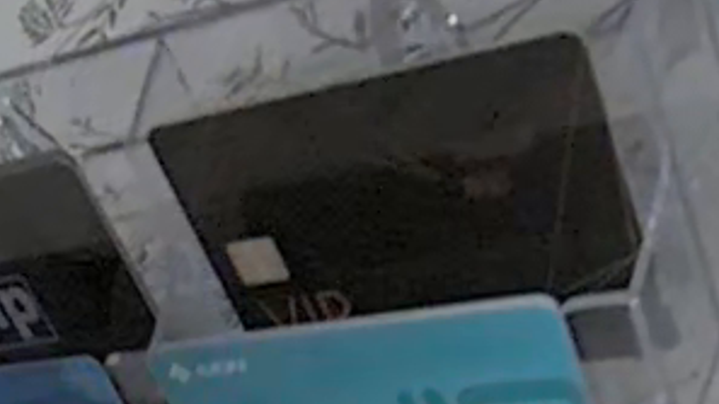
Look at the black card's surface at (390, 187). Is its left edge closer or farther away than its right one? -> Farther away
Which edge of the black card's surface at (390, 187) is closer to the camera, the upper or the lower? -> Upper
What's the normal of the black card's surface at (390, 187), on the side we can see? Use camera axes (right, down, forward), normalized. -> x=-0.39, y=0.62, z=-0.68
